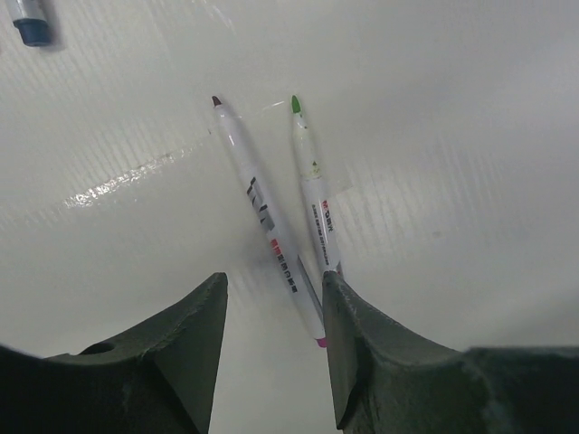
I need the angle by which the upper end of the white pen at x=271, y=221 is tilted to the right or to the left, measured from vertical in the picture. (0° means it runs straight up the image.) 24° to the left
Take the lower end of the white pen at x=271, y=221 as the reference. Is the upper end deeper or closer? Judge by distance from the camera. closer
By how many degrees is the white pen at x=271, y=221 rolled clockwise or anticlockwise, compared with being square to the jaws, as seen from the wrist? 26° anticlockwise
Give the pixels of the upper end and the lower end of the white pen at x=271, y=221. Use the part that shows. x=216, y=95 and x=327, y=345
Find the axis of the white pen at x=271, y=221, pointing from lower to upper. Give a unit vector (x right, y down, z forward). x=-0.38, y=-0.89, z=-0.25
